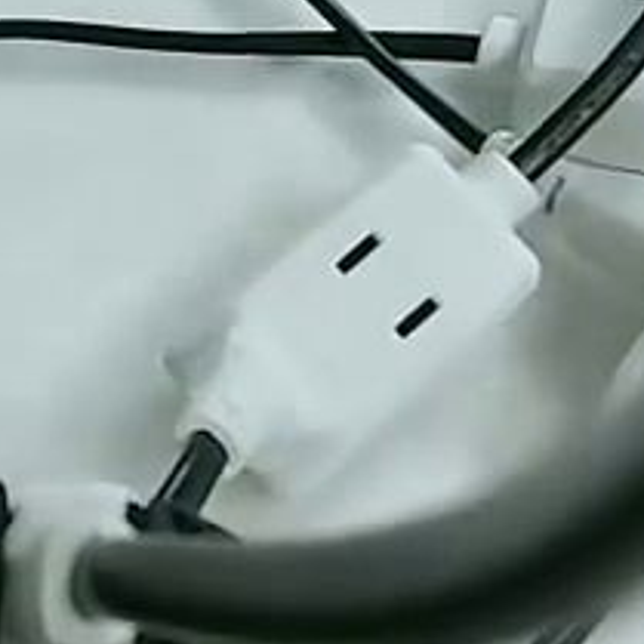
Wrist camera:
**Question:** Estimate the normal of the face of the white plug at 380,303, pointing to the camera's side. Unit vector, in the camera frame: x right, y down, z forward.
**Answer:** (-0.03, -0.46, -0.89)

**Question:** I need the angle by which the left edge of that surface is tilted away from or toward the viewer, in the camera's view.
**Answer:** 0 degrees.

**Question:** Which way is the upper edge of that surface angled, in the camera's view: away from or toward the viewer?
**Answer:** Away from the viewer.

